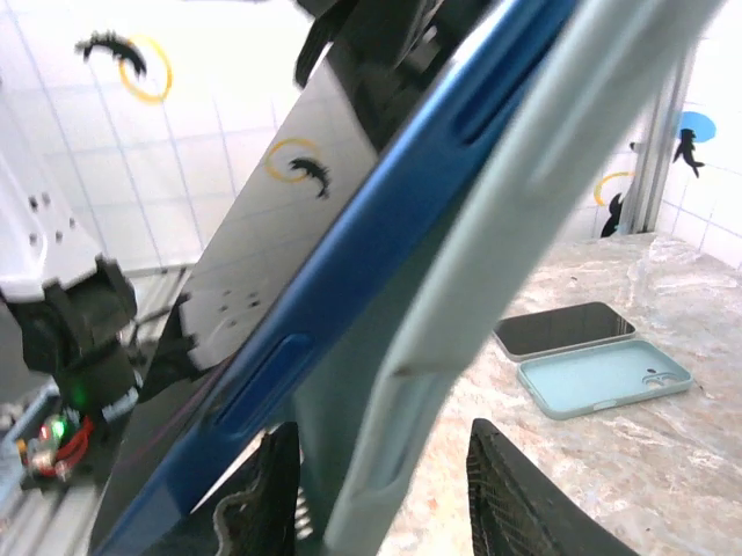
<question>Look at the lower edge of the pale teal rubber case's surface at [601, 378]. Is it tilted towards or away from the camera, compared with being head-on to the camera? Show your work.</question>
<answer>Normal (right, down, forward): (-0.08, -0.88, -0.47)
Result: Towards</answer>
